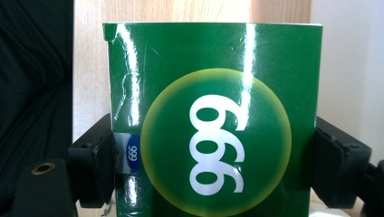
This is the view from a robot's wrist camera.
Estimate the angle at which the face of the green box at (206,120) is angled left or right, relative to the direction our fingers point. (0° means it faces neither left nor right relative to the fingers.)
0°.
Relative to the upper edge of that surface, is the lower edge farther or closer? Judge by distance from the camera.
Farther.
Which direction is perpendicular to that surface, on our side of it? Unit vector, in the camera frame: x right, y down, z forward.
[0.01, 0.15, -0.99]
